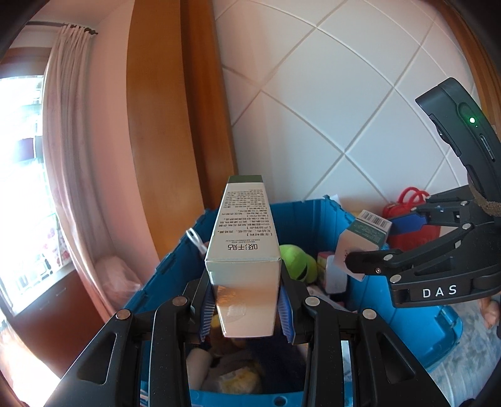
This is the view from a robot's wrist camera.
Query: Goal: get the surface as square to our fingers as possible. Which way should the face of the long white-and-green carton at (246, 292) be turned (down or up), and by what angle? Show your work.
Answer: Normal (right, down, forward): (0.01, 0.38, -0.93)
Fingers: (-0.03, -0.21, 0.98)
Result: Turn it 10° up.
